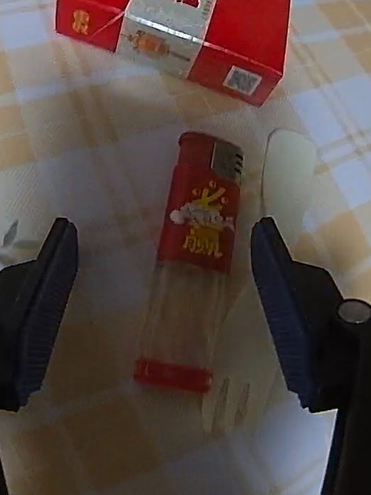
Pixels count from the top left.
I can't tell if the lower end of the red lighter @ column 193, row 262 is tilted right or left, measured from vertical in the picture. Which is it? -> left
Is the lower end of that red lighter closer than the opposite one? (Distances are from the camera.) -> yep
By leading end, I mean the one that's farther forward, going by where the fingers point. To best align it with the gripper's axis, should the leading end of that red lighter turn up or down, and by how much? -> turn it down by 44 deg
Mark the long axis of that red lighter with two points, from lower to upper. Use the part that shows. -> column 166, row 387 and column 217, row 136
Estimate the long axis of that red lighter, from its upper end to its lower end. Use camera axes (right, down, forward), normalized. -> x=-0.19, y=0.95, z=-0.24
